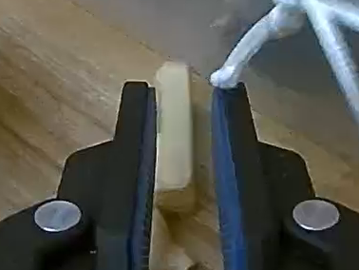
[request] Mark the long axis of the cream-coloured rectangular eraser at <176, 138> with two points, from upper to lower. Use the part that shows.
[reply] <175, 62> and <178, 213>
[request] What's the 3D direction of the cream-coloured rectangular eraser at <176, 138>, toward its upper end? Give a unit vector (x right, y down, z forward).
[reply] (-0.02, -0.91, 0.42)
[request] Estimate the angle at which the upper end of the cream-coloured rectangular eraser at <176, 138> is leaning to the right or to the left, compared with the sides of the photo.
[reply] 1 degree to the left
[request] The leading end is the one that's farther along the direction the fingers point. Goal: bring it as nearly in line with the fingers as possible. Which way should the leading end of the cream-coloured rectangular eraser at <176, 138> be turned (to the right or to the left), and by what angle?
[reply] Turn it 1 degree to the right
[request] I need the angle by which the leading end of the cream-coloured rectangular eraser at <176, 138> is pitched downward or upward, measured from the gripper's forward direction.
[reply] 33 degrees upward
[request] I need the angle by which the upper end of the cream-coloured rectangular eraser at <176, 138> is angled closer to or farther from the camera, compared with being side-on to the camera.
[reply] 25 degrees farther from the camera
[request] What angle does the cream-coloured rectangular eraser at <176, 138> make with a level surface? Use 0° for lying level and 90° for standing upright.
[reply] 1 degree
